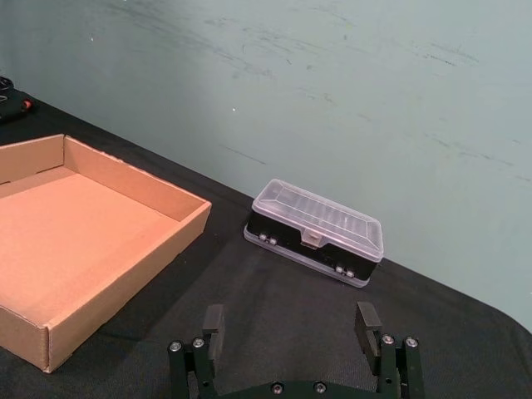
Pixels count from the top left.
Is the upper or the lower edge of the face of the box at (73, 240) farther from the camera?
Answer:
upper
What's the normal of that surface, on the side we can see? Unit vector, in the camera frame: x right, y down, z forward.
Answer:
[0.31, -0.84, -0.45]
